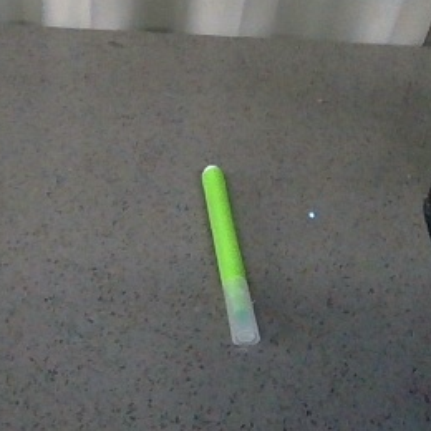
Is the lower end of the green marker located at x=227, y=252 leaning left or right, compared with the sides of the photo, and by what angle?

12° right

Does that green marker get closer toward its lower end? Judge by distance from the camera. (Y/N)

Y

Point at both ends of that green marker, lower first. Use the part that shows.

x=247, y=345 and x=209, y=166

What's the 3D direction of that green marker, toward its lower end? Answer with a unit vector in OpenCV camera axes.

x=0.14, y=0.75, z=-0.64

